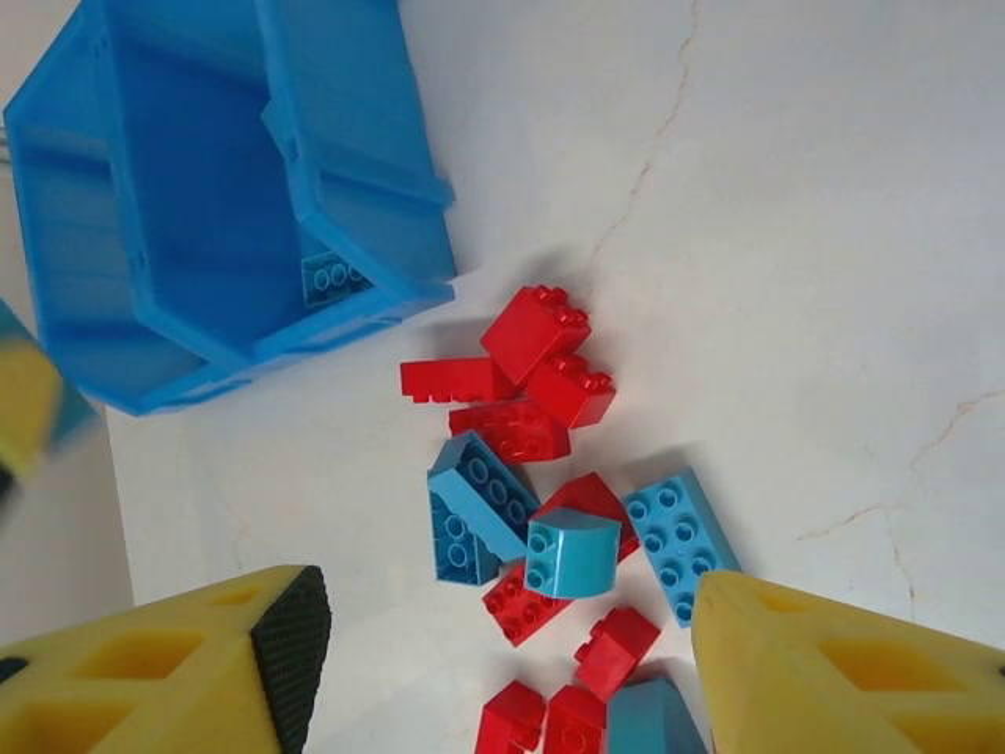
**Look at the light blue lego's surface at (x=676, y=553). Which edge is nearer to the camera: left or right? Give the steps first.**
Normal (right, down, forward): [-0.55, 0.05, -0.83]
Result: the right edge

